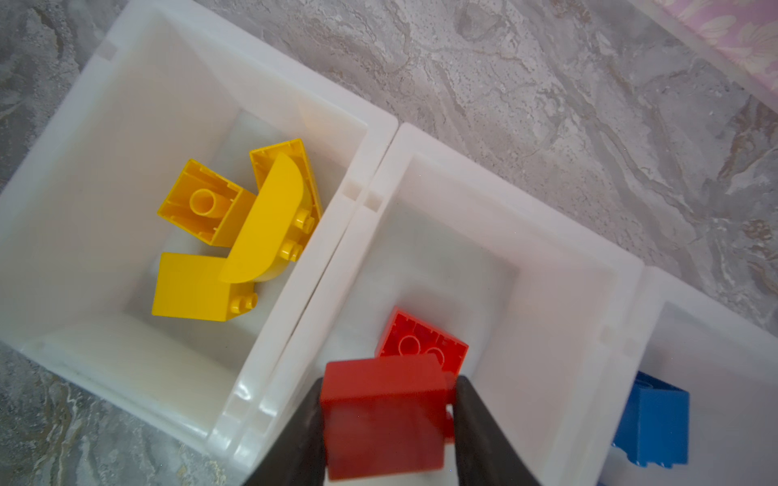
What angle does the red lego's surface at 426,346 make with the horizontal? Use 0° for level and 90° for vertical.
2°

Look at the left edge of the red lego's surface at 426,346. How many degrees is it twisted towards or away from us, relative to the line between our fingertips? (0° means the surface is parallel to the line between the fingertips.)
towards us by 3°

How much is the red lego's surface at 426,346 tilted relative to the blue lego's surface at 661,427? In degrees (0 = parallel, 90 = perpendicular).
1°

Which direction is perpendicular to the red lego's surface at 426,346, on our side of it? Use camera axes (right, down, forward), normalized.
x=0.06, y=-0.05, z=-1.00

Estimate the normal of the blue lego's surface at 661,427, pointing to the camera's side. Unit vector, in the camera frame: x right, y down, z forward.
x=0.05, y=-0.06, z=-1.00

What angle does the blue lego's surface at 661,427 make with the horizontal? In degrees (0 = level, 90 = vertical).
1°

